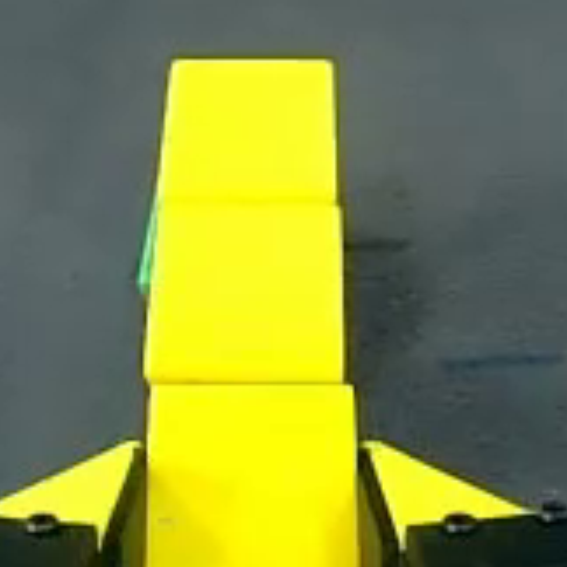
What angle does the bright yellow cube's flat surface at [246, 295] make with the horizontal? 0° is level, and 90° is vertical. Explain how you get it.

Normal (right, down, forward): [0.03, -0.23, -0.97]
Up: [-0.03, -0.38, -0.92]
Result: 10°.

